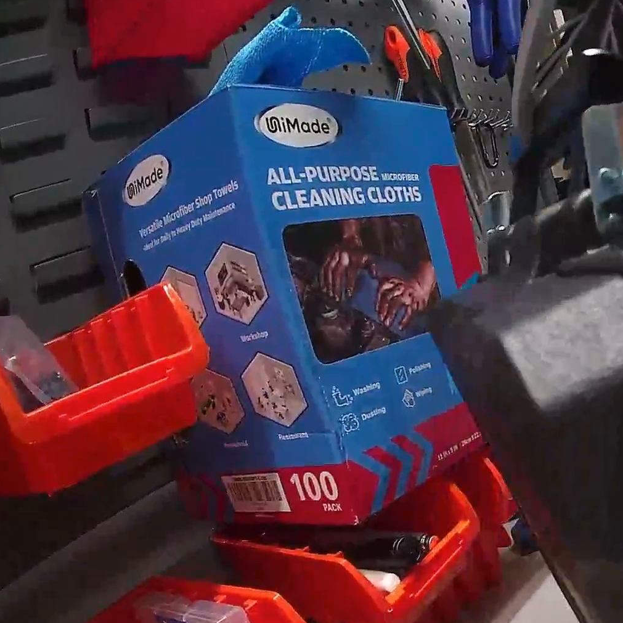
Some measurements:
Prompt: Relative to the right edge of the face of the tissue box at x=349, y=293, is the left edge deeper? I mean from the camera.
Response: No

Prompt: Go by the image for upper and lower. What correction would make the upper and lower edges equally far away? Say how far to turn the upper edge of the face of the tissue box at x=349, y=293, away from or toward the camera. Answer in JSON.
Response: {"turn": "toward", "degrees": 14}

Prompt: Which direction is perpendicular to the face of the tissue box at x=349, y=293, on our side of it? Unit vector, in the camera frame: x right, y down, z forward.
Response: x=0.60, y=-0.17, z=-0.78

